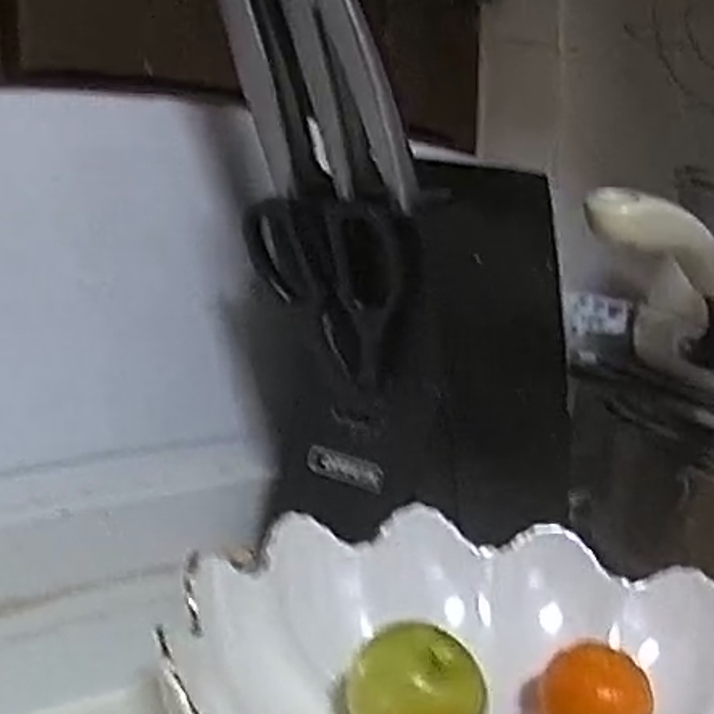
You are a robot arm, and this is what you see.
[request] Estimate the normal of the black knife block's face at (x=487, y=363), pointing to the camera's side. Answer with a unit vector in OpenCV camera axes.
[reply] x=0.74, y=0.15, z=-0.66
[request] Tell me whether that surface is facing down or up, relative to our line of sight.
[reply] down
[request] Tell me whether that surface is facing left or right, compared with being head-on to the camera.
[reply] right
